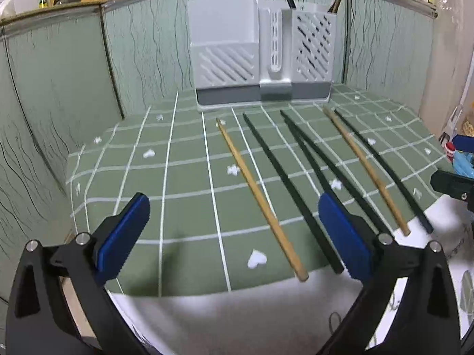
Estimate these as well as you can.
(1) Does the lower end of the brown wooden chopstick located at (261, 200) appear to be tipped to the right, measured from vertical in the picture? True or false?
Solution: True
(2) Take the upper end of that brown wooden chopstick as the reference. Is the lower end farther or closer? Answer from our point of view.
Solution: Closer
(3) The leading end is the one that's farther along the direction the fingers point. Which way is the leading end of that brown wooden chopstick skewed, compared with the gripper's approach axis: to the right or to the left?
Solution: Left
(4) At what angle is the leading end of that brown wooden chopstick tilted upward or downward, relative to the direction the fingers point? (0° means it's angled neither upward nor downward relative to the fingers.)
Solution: Up by 19 degrees
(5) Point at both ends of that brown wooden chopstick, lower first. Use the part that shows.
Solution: (305, 280) and (216, 118)
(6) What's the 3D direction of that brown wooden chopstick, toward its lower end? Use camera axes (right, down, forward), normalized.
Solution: x=0.32, y=0.67, z=-0.67
